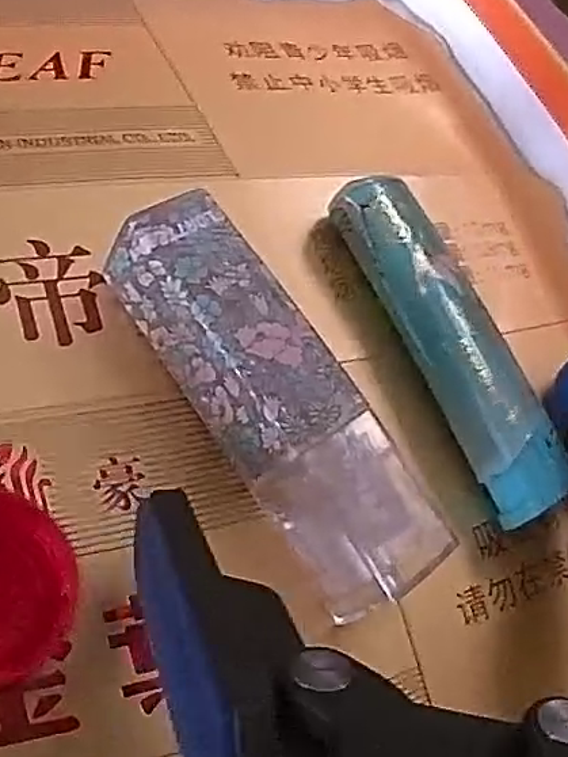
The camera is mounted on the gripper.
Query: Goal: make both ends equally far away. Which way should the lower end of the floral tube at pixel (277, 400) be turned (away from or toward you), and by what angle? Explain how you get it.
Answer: Ends: lower (398, 599); upper (146, 205)
Axis, upper to lower (right, down, forward): (0.55, 0.82, -0.13)
Result: Turn it 7 degrees away from me
